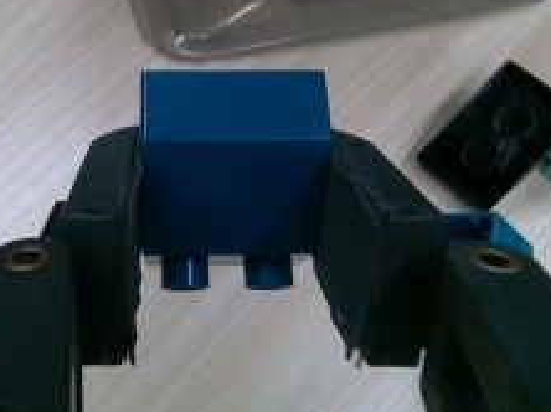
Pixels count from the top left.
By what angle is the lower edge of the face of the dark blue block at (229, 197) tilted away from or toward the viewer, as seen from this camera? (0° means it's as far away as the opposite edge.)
23° away
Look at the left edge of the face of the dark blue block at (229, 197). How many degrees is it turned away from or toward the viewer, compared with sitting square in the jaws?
0°
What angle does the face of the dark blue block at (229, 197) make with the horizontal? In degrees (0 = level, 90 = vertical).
42°
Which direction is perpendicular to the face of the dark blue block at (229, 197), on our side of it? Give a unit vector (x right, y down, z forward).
x=0.16, y=0.40, z=-0.90
